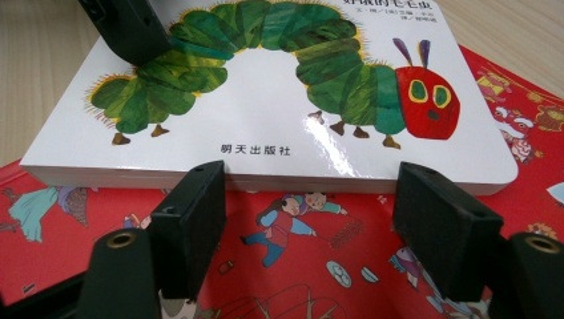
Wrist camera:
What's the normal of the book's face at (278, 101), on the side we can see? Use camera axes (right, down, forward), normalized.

[0.03, -0.53, -0.85]

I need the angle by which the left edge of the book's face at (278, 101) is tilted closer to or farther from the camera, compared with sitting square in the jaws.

1° closer

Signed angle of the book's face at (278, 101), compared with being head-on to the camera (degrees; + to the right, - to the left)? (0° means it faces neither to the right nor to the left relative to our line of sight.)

2

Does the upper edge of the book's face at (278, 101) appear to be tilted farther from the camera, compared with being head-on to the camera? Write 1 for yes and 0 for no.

1

